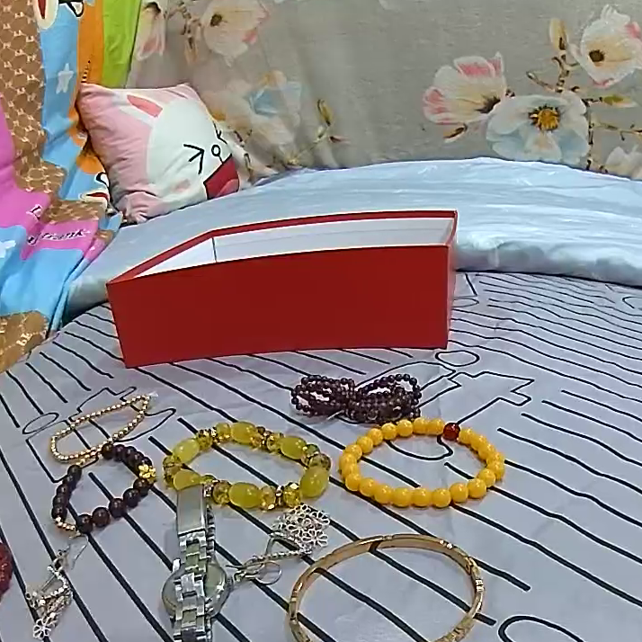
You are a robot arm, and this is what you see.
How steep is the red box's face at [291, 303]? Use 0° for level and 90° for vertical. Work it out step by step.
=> Normal (right, down, forward): x=-0.17, y=0.32, z=-0.93
Up: x=-0.11, y=-0.94, z=-0.31
Result: 89 degrees.
